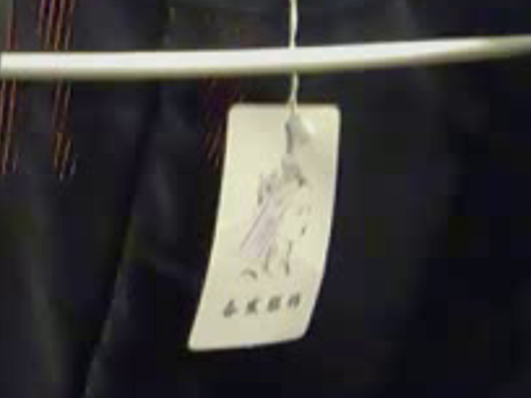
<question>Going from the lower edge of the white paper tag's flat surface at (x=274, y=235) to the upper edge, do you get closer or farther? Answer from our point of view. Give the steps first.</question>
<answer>Normal (right, down, forward): (0.47, 0.13, -0.87)
Result: closer</answer>
